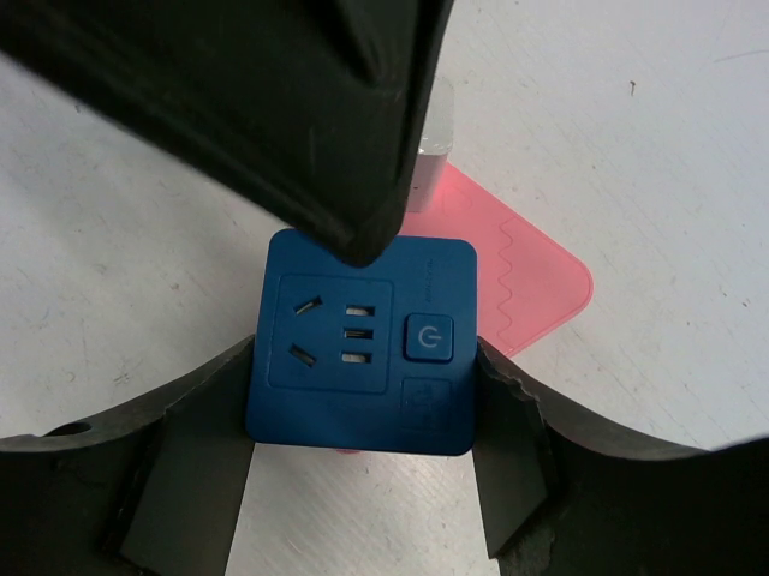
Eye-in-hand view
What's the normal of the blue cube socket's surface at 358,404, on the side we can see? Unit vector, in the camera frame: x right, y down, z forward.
(0.02, -0.29, -0.96)
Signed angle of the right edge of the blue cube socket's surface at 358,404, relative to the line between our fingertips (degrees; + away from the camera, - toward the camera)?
1
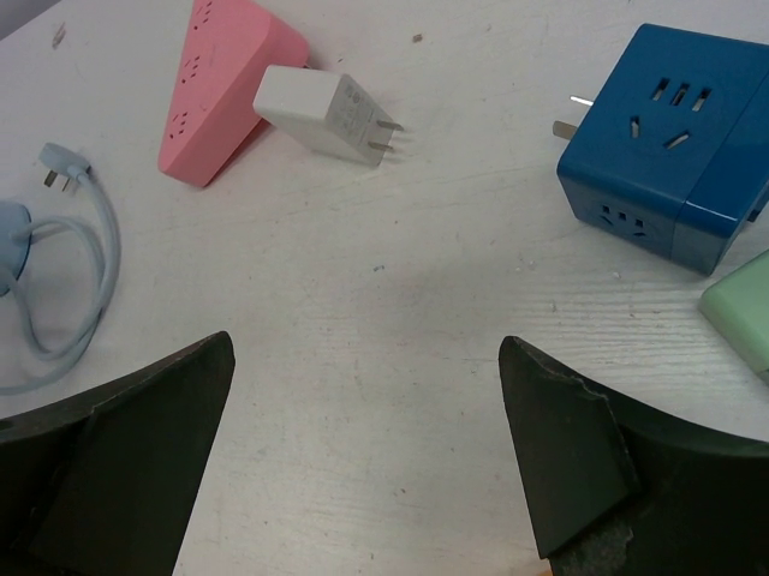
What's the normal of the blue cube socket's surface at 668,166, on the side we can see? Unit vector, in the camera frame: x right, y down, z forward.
(-0.48, -0.19, -0.86)
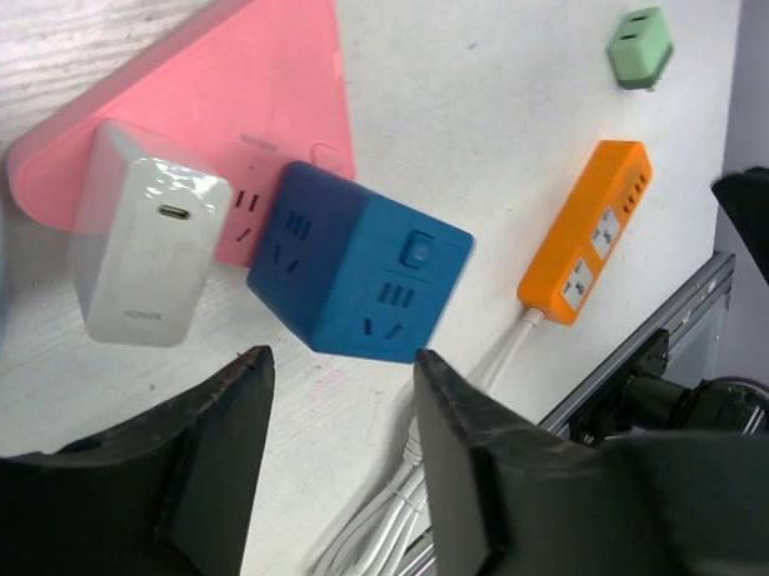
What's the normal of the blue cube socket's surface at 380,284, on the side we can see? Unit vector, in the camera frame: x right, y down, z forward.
(0.58, 0.38, -0.72)
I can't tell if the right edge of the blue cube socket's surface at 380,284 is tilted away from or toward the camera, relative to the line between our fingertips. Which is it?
Away.
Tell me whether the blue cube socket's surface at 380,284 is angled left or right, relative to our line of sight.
Right.
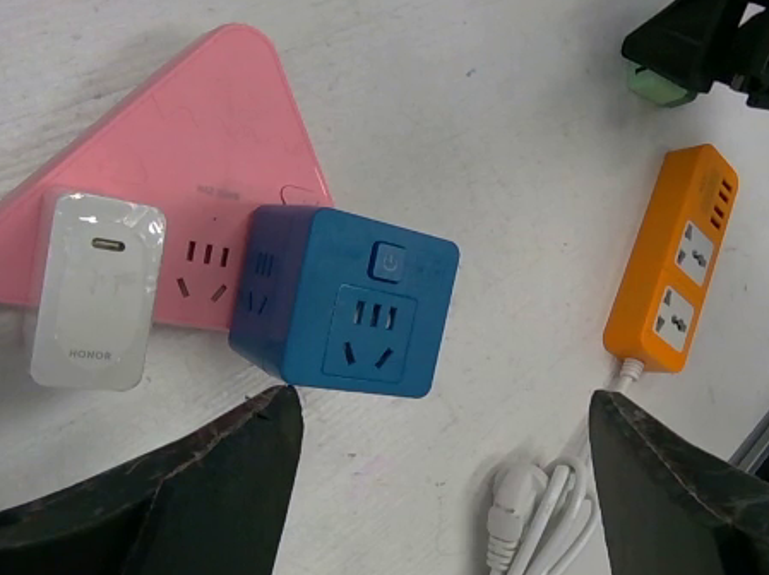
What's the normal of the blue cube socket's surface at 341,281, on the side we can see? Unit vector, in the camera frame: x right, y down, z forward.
(0.47, 0.10, -0.87)
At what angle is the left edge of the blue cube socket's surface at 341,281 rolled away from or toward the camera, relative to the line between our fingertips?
36 deg toward.
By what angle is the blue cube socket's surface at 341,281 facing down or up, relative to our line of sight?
6 deg down.
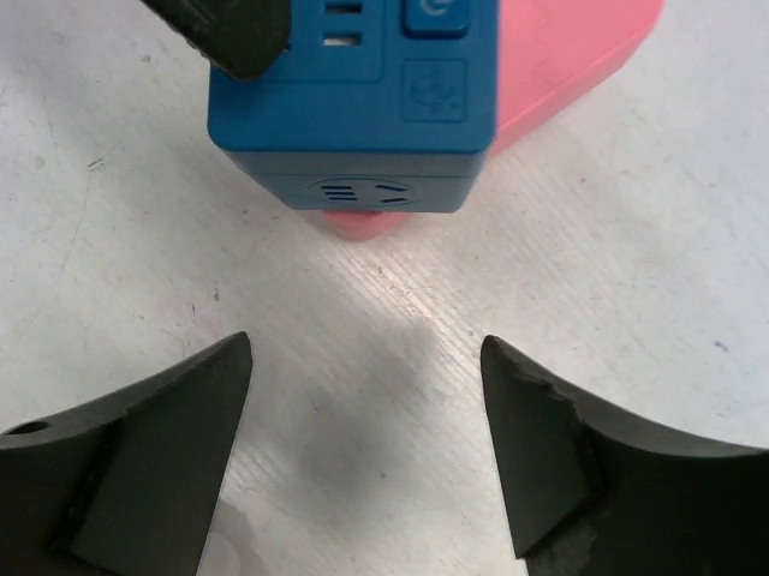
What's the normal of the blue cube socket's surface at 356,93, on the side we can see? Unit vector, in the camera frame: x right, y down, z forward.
(-0.02, 0.00, -1.00)
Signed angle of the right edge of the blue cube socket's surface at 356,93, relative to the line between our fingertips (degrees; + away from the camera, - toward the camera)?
-1
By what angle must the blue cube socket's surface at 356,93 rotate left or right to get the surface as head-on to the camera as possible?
Turn it 5 deg right.
